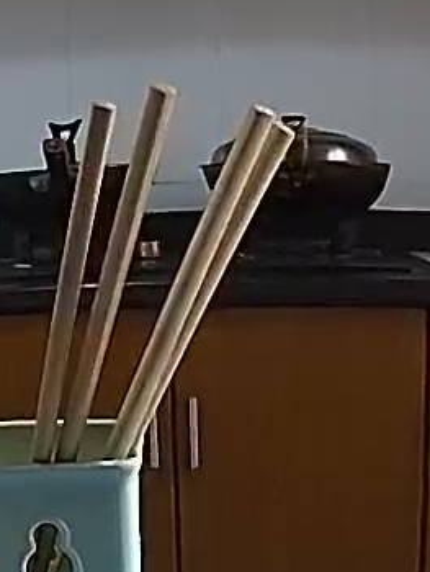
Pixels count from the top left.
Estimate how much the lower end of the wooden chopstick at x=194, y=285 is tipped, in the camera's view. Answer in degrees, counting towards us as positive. -13
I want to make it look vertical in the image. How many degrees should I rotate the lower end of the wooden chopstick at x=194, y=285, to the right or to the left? Turn it 25 degrees to the right
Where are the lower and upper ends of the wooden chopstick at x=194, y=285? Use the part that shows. x=116, y=460 and x=275, y=113
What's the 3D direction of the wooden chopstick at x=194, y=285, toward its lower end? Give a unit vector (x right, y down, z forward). (-0.41, 0.89, 0.22)
